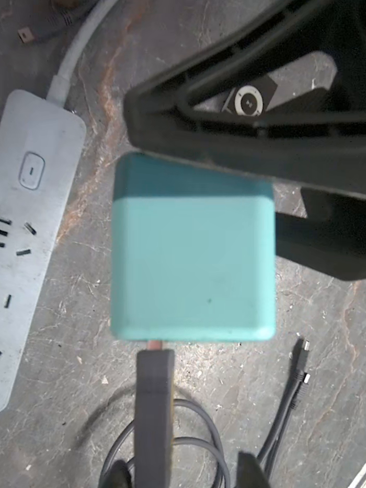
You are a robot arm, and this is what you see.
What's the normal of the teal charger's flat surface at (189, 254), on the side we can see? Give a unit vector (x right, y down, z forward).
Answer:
(0.00, -0.21, -0.98)
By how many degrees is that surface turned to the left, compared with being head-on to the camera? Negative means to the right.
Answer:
-1
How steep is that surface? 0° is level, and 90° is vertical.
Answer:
25°.
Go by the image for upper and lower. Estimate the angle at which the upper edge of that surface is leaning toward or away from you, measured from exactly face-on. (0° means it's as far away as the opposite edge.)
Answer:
Away from me by 11°.
